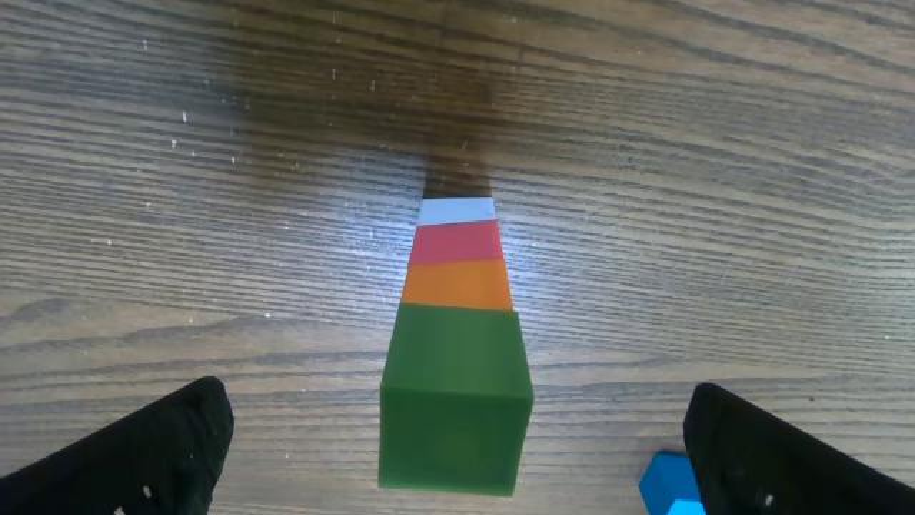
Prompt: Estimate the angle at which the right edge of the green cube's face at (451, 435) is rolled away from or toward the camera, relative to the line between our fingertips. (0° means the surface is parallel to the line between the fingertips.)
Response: 0 deg

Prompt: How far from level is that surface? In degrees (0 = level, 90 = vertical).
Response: 6 deg

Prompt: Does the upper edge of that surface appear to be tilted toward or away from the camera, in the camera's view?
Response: toward

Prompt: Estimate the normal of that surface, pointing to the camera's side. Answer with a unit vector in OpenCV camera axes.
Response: (-0.02, 0.34, -0.94)

